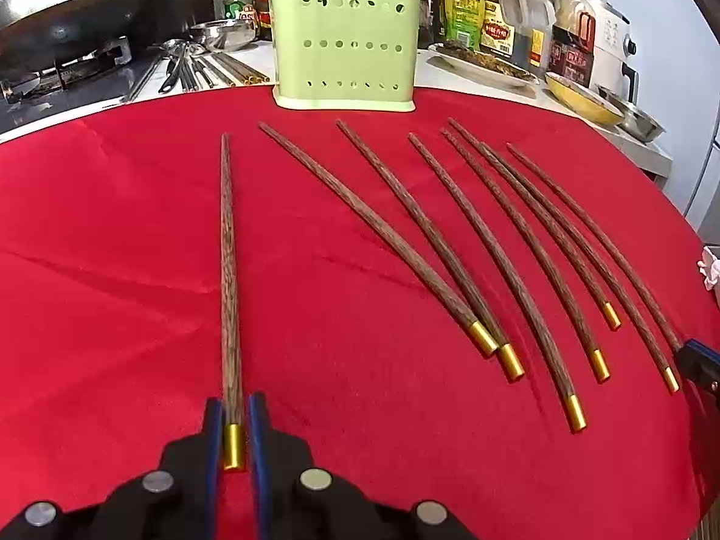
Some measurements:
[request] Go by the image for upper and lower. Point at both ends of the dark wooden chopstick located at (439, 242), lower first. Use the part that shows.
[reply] (519, 378) and (337, 120)
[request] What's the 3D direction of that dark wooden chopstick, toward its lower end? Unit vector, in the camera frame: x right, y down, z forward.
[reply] x=0.34, y=0.68, z=-0.65
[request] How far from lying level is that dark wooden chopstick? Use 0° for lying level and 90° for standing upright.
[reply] 1°
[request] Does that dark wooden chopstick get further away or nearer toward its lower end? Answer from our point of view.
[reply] Nearer
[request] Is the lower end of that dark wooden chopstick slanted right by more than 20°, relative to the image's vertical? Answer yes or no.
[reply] Yes
